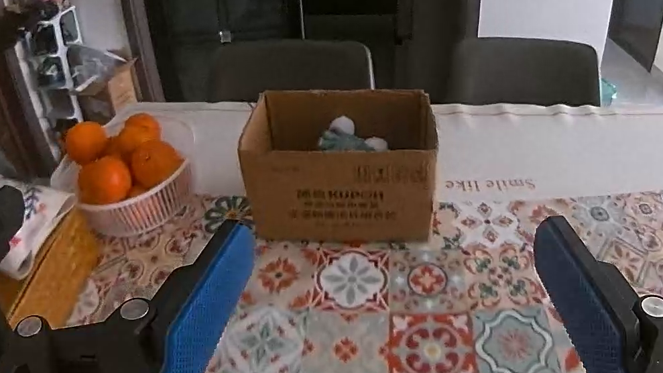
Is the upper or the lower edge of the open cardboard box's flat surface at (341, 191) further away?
The lower edge
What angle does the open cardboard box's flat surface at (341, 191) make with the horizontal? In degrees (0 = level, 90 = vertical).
90 degrees
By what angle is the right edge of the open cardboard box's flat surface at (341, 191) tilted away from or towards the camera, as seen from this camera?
Towards the camera by 6 degrees
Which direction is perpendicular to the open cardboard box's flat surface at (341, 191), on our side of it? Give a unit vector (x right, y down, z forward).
[-0.10, 0.66, -0.75]
